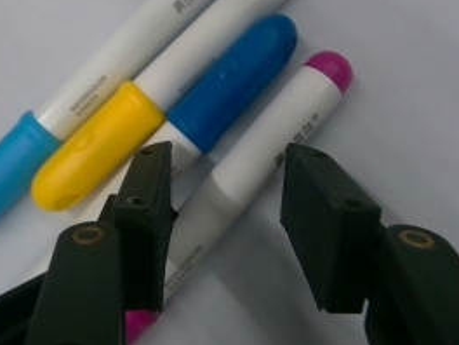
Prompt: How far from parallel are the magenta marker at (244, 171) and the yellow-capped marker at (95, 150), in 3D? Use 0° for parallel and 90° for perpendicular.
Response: 5 degrees

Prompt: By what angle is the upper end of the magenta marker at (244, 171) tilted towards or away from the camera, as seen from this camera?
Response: 4 degrees away

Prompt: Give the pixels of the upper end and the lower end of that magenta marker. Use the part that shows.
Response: (341, 56) and (149, 283)

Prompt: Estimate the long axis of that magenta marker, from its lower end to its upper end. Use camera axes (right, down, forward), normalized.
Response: x=0.65, y=-0.76, z=0.04

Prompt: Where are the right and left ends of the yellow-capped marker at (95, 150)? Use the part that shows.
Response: (148, 98) and (39, 206)

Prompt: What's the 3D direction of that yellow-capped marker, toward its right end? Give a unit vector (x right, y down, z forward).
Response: x=0.71, y=-0.70, z=0.03

